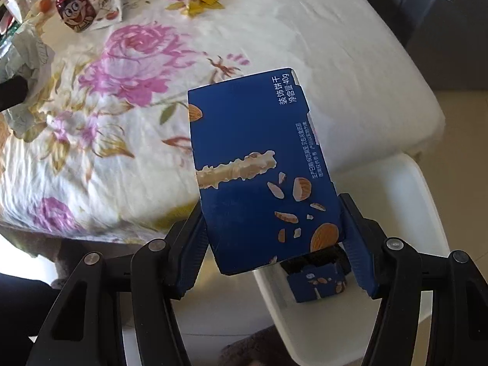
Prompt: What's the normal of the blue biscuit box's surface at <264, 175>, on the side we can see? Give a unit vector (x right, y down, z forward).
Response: (-0.11, -0.13, -0.99)

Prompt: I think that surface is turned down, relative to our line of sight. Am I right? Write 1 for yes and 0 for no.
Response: 0

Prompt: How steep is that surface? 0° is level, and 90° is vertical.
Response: 4°

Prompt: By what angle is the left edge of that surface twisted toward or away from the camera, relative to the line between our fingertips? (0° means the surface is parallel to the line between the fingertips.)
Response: toward by 1°

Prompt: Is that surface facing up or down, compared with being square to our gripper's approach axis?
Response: up

